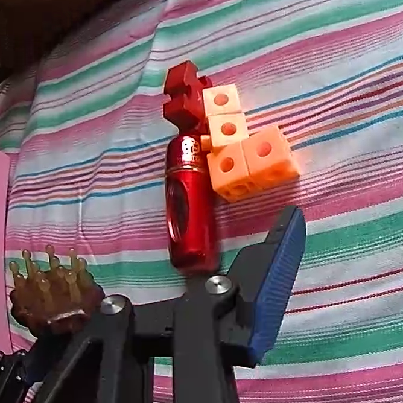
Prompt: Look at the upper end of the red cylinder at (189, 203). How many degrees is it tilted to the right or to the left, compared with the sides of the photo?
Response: 5° to the left

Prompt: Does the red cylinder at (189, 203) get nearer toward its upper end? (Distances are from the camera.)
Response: nope

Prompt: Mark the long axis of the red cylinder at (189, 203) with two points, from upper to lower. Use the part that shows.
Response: (185, 133) and (198, 272)

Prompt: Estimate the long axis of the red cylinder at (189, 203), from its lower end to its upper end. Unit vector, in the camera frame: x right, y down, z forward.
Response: (-0.08, -0.91, 0.40)

